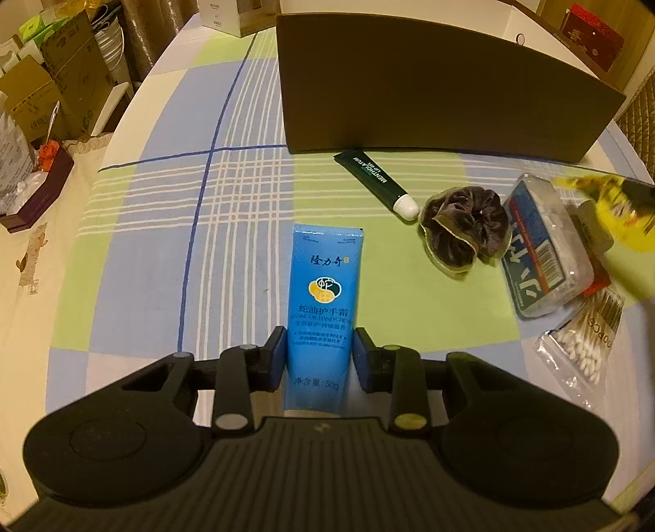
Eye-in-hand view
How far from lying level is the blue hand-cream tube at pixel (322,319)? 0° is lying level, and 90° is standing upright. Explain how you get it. Ends: lower (315,412); upper (329,226)
Axis, upper to lower (right, down, forward): (-0.08, 1.00, 0.05)
Up: (0.04, -0.42, -0.91)
Result: 28°
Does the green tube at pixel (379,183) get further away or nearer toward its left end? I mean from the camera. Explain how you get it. Ends: left (342,147); right (416,220)
Axis, right to left (right, down, forward): (-0.55, -0.74, 0.39)
Result: further away
